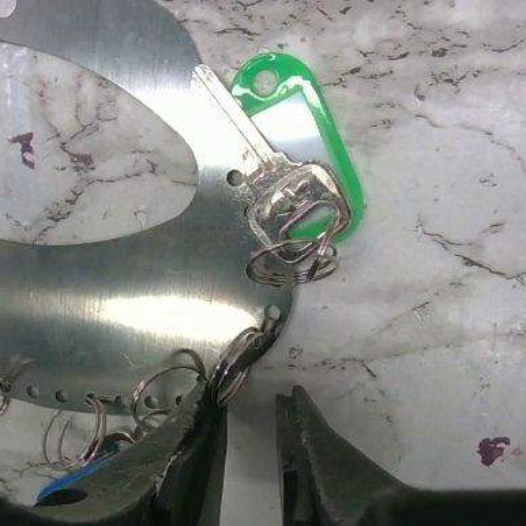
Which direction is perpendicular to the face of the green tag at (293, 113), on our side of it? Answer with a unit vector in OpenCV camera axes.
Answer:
(-0.20, 0.15, -0.97)
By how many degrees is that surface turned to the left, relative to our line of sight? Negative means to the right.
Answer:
8
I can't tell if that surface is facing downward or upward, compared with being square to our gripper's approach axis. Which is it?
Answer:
Up.
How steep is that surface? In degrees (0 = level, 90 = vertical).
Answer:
1°.
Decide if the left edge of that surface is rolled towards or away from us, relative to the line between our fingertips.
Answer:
Away.
